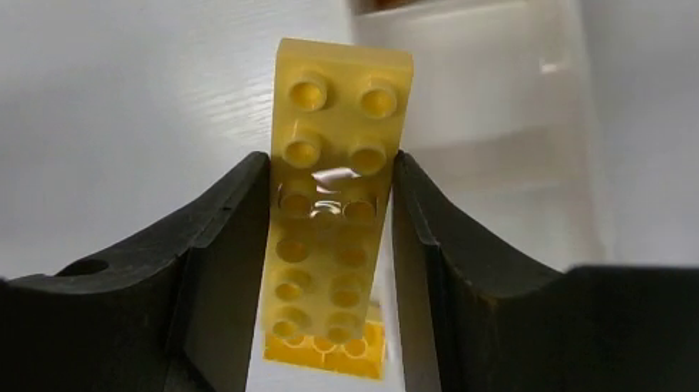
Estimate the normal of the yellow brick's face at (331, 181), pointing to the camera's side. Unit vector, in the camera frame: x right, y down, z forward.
(-0.01, 0.52, -0.86)

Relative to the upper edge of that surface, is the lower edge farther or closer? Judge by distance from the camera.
Farther.

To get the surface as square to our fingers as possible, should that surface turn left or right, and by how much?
0 degrees.

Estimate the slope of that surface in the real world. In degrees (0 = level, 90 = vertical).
21 degrees.

